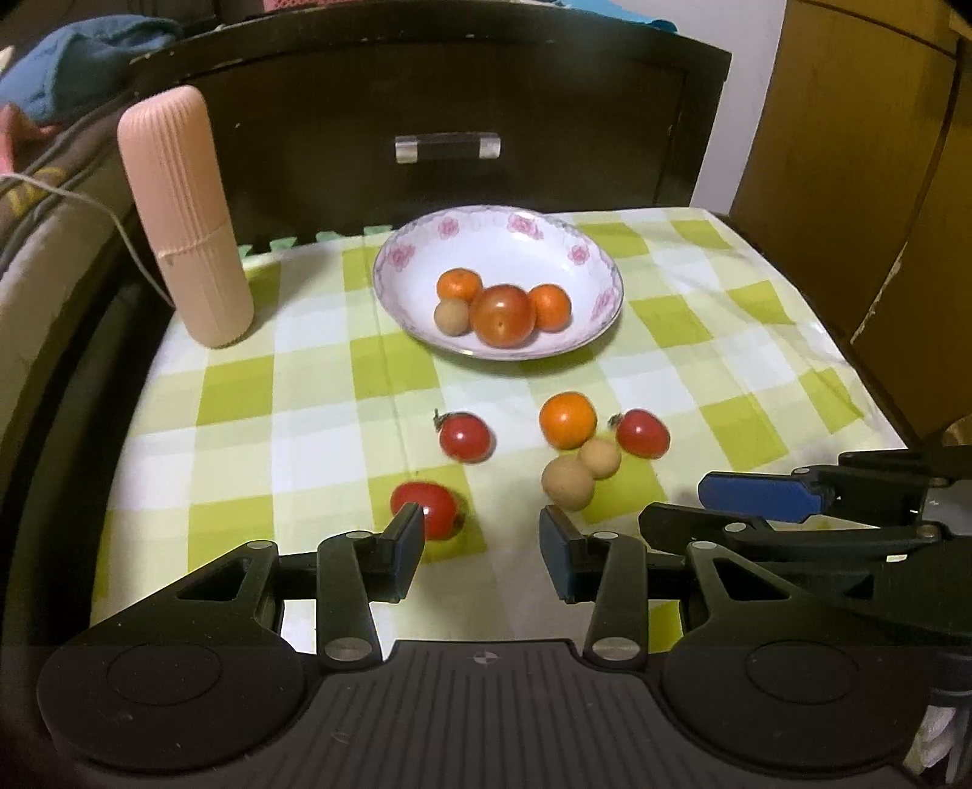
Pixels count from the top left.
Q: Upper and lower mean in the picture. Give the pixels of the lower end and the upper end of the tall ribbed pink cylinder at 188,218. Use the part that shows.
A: 227,343 and 163,91
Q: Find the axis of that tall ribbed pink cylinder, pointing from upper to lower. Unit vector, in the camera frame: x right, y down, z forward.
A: x=-0.11, y=0.65, z=0.75
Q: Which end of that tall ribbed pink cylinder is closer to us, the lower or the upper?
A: The upper end
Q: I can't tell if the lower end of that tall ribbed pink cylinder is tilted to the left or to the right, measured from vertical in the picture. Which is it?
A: To the right
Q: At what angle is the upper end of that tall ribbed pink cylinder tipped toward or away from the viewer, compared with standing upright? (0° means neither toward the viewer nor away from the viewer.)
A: 0 degrees
